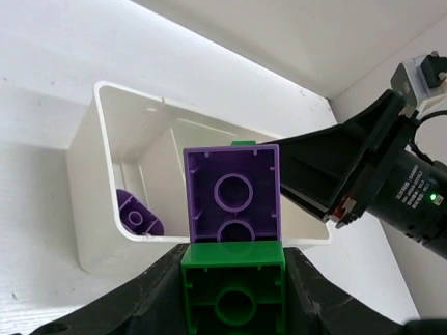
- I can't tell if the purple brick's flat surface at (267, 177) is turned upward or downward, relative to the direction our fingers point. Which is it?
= Up.
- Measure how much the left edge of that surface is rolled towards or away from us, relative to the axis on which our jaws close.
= 0 degrees.
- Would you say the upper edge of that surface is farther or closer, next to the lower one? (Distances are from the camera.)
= Closer.
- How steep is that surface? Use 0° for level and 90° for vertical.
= 63 degrees.
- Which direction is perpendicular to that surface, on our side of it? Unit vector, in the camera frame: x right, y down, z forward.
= (-0.10, 0.14, -0.99)
